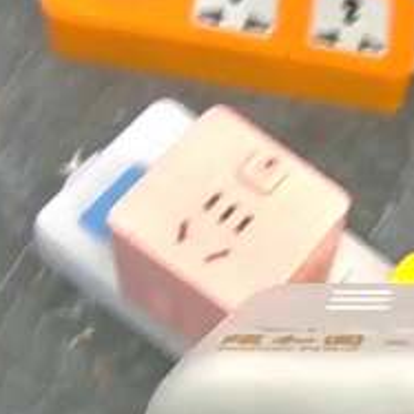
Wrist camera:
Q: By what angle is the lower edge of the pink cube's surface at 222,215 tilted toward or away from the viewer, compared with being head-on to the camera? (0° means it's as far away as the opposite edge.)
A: 27 degrees toward
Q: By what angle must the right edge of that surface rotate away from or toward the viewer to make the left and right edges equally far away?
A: Turn it 1 degree toward the viewer
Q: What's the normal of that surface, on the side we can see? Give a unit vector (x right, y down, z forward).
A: (0.00, -0.47, -0.88)
